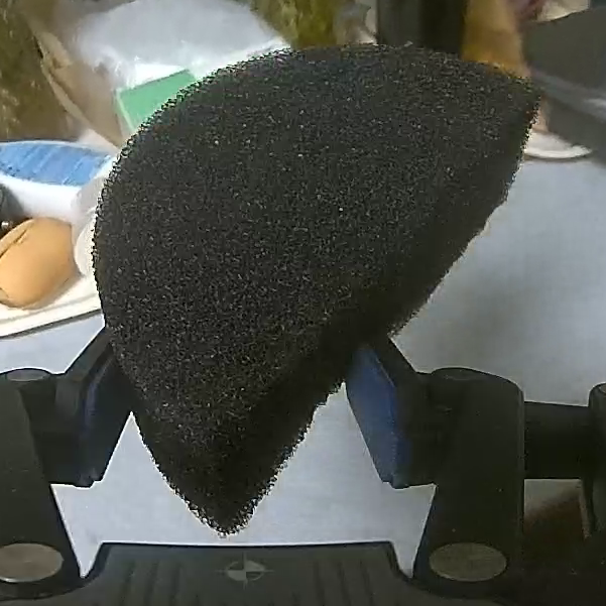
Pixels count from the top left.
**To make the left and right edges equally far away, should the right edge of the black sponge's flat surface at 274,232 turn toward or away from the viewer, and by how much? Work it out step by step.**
Normal (right, down, forward): x=0.04, y=-0.61, z=-0.79
Result: turn it toward the viewer by 1°

